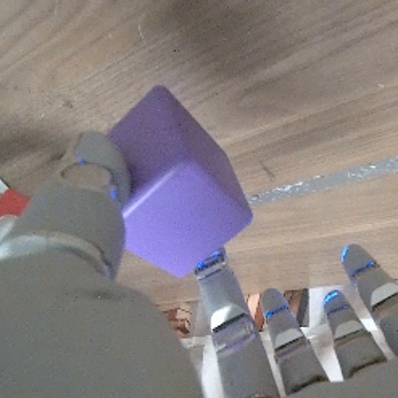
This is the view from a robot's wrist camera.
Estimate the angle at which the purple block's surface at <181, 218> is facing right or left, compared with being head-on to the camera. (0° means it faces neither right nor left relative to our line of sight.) right by 9°
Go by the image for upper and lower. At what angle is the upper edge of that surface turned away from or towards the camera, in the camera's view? towards by 40°
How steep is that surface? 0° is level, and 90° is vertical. 29°
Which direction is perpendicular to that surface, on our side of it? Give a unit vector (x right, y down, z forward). x=0.15, y=0.61, z=-0.78
